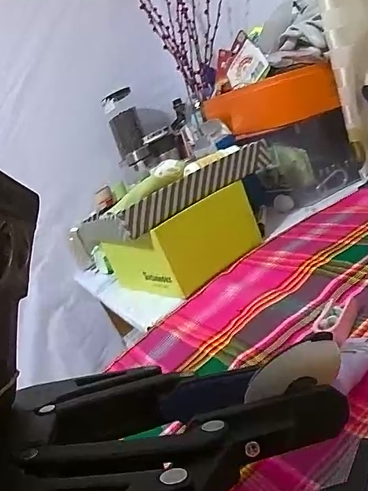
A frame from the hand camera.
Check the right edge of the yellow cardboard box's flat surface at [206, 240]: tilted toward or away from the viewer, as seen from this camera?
away
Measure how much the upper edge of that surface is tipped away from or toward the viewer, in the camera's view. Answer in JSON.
{"direction": "toward", "degrees": 1}
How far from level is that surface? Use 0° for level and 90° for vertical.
90 degrees
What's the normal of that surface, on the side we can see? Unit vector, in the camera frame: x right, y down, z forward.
x=0.43, y=0.01, z=-0.90
